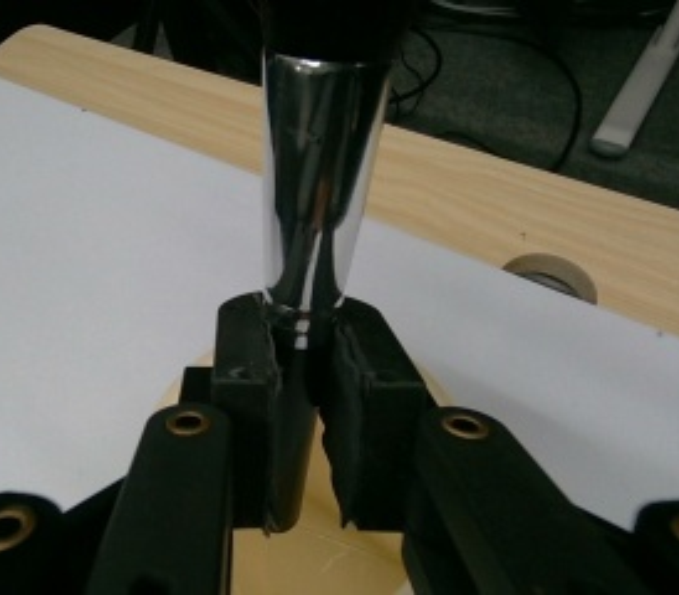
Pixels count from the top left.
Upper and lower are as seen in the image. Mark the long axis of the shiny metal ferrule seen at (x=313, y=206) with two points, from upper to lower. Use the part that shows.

(x=328, y=54) and (x=300, y=346)

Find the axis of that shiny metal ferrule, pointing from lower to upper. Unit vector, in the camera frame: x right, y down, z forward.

(0.11, -0.77, -0.63)

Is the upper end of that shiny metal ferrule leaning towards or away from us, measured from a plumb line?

away from us

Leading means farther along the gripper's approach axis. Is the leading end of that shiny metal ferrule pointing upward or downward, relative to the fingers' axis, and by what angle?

downward by 68 deg

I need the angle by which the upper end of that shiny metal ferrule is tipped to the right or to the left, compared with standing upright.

to the right by 12 deg

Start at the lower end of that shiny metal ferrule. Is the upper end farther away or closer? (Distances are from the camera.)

closer

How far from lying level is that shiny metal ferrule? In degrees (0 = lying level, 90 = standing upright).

69 deg

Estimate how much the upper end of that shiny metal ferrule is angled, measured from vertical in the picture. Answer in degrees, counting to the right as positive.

5

